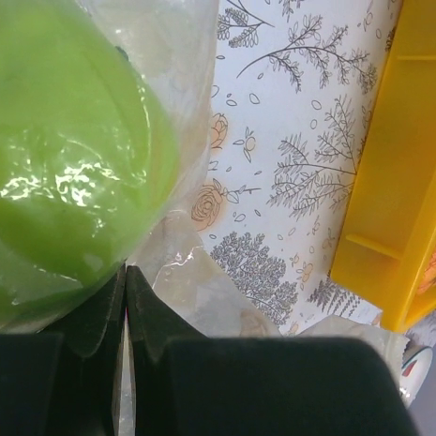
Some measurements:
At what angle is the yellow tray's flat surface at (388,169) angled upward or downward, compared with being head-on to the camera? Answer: 5 degrees down
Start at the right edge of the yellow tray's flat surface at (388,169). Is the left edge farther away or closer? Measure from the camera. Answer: farther away
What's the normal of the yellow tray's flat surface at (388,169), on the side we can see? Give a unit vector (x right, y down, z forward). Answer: x=-0.85, y=0.14, z=-0.51
